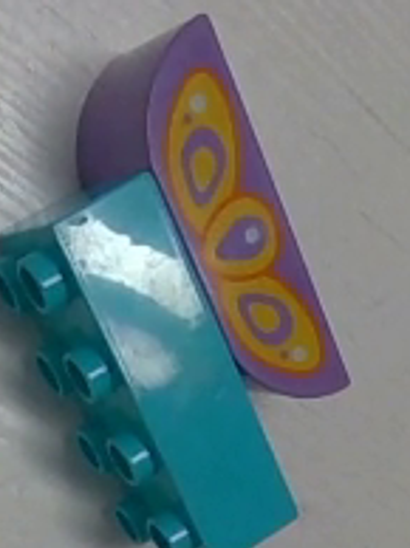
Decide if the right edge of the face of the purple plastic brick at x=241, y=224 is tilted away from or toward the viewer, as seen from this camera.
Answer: away
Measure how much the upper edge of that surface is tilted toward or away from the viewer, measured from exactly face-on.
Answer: 4° away
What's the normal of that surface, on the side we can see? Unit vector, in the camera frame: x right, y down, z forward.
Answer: [0.42, -0.03, -0.91]
